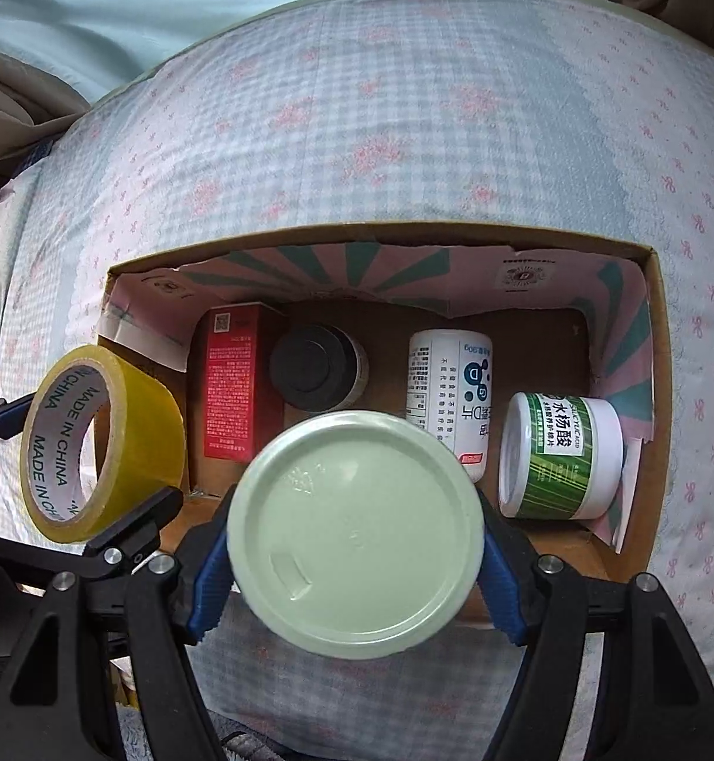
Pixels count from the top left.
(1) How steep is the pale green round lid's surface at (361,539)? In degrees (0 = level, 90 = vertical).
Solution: 23 degrees
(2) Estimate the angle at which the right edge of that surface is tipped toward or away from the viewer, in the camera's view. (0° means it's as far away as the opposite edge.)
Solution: 1 degree toward the viewer
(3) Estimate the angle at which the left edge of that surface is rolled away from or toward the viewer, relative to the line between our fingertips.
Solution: 3 degrees away from the viewer
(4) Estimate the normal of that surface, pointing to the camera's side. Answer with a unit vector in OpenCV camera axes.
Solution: (-0.04, -0.39, -0.92)
